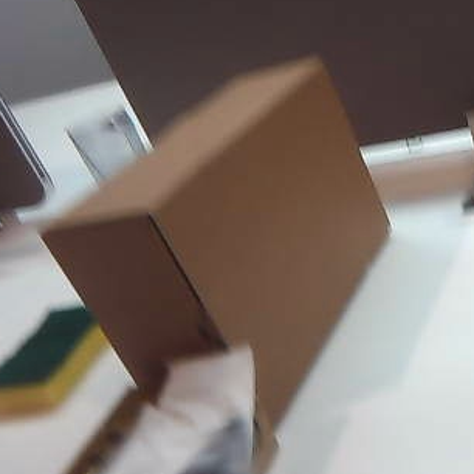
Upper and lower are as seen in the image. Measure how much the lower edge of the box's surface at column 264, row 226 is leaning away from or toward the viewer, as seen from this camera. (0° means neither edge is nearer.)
9 deg toward
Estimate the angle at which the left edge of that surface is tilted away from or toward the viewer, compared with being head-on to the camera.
51 deg toward
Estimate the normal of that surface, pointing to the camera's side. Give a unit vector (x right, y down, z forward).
(0.75, -0.09, -0.65)
